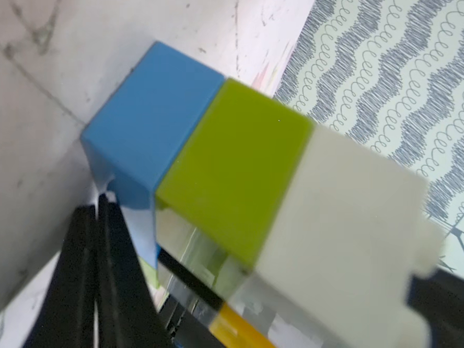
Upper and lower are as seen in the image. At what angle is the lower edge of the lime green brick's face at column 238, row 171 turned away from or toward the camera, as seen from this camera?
22° toward the camera

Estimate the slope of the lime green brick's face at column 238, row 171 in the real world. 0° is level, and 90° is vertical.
90°

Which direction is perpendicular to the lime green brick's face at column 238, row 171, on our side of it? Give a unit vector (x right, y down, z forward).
x=0.14, y=-0.37, z=-0.92

